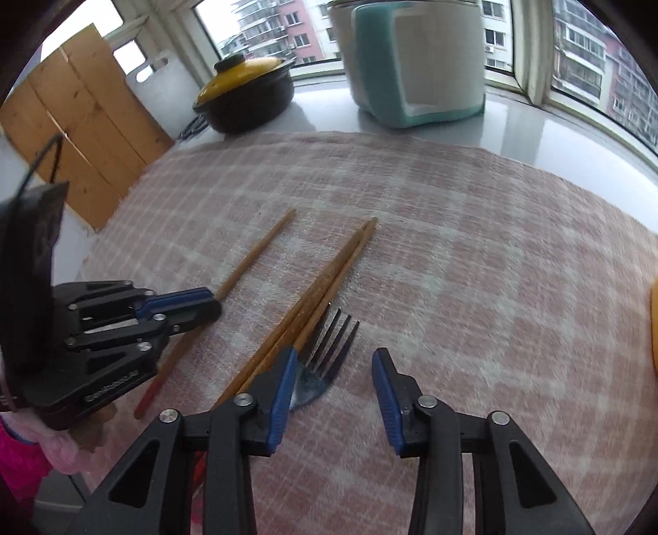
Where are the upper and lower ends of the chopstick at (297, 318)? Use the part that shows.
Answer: (380, 221) and (216, 414)
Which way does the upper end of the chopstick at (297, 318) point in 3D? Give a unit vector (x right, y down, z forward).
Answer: [0.64, -0.74, 0.23]
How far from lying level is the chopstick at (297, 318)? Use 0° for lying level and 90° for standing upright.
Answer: 1 degree
